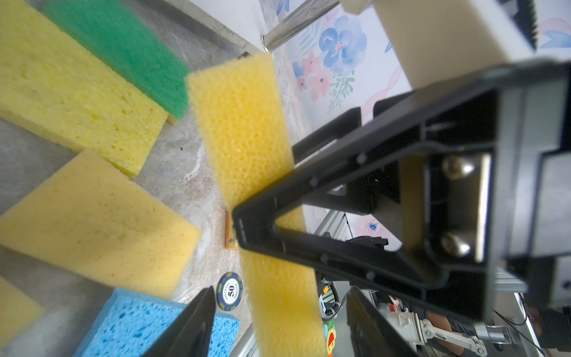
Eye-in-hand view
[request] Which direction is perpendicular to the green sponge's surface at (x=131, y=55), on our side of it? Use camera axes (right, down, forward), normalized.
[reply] [0.82, -0.23, -0.52]
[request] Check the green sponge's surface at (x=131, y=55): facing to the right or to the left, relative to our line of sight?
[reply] to the right
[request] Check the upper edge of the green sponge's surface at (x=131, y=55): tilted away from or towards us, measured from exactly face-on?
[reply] away from us
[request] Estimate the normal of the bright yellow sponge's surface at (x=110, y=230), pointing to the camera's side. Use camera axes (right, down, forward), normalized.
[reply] [0.83, -0.26, -0.49]
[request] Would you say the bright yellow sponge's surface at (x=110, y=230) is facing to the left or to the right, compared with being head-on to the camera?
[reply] to the right
